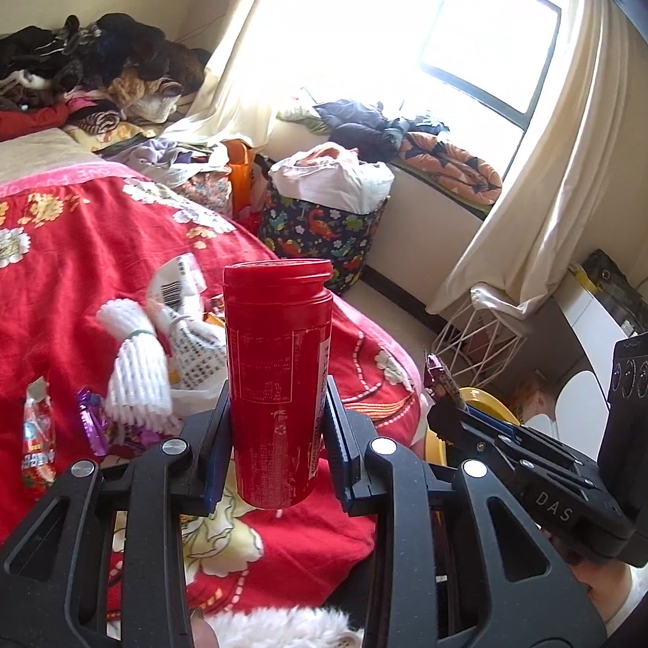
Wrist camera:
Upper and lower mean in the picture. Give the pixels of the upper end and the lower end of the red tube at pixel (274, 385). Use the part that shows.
(273, 259) and (275, 510)

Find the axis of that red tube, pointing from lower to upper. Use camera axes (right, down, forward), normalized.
(0.04, -0.96, -0.29)

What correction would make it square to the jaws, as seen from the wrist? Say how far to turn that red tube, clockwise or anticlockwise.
turn it clockwise by 1°

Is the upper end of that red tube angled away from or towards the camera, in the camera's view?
towards

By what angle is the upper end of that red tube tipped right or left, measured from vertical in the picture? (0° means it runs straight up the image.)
left by 1°

